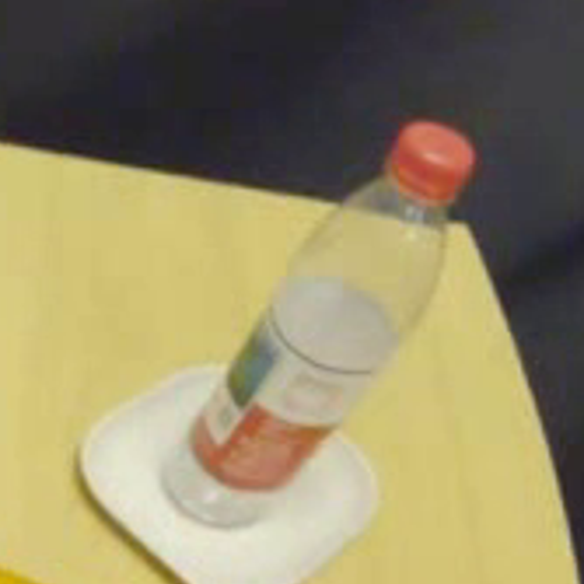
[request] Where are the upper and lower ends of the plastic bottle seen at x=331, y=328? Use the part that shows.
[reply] x=444, y=127 and x=193, y=518
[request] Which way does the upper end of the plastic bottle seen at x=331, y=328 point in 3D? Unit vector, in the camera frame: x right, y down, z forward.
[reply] [0.40, -0.76, -0.50]
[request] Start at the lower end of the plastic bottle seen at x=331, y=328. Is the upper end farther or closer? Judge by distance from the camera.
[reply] closer
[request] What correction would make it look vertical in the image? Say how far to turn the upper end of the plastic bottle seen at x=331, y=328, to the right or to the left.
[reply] turn it left by 33°
